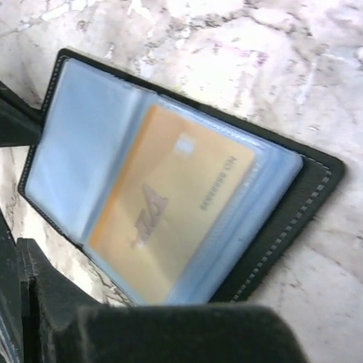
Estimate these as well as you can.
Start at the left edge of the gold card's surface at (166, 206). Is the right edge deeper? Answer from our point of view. no
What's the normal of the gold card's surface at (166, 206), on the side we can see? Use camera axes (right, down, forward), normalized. x=-0.49, y=0.01, z=-0.87
